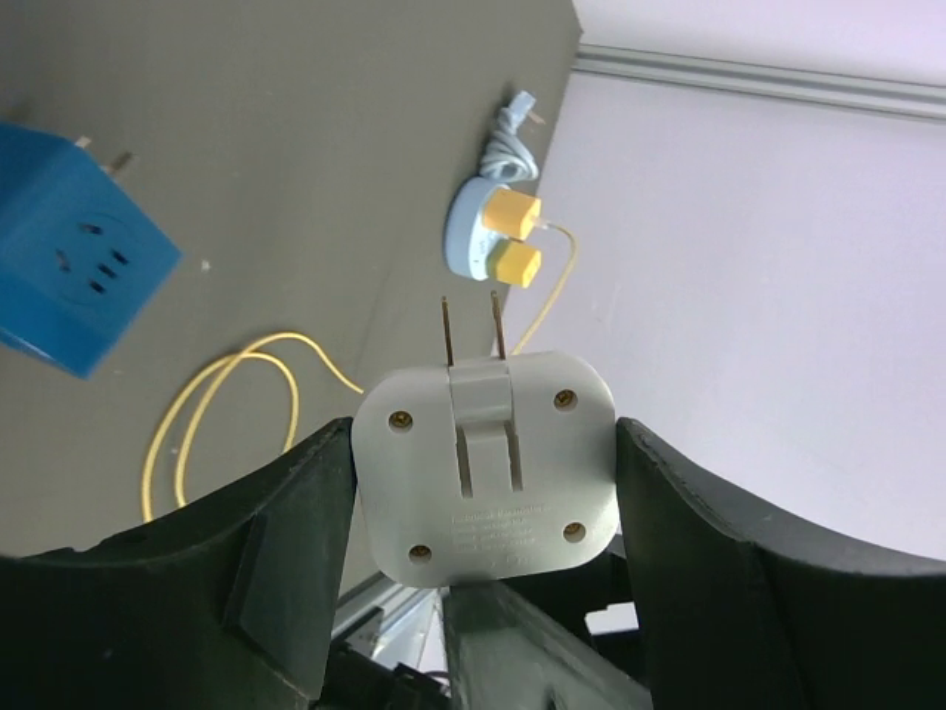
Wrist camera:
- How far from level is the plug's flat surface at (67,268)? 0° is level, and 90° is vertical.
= 1°.
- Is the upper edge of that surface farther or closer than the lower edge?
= Closer.
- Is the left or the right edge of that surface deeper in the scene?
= Right.
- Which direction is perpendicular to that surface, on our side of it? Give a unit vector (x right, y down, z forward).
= x=0.90, y=0.28, z=-0.33
